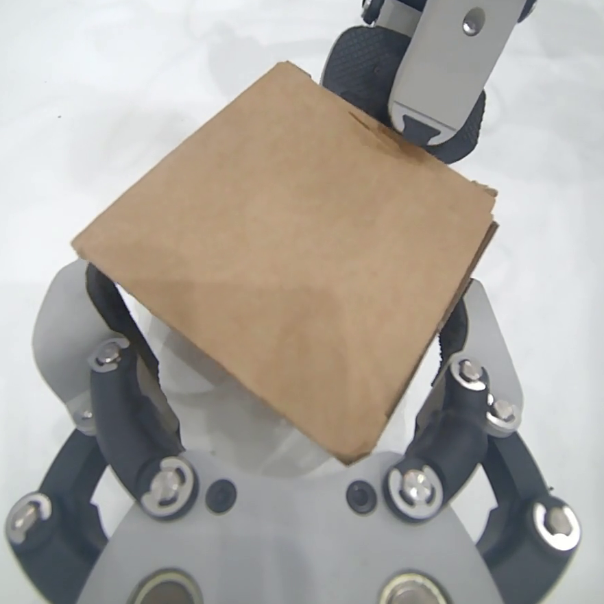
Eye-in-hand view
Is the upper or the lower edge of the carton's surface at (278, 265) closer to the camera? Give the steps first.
Normal (right, down, forward): (0.24, -0.17, -0.96)
Result: the lower edge
